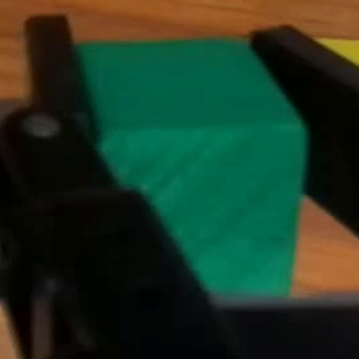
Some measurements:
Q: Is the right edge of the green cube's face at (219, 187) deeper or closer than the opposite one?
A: Deeper
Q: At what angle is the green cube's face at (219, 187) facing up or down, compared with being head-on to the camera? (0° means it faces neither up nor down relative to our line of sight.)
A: 32° down
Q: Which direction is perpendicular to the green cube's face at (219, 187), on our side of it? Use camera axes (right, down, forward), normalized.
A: (0.19, 0.51, -0.84)
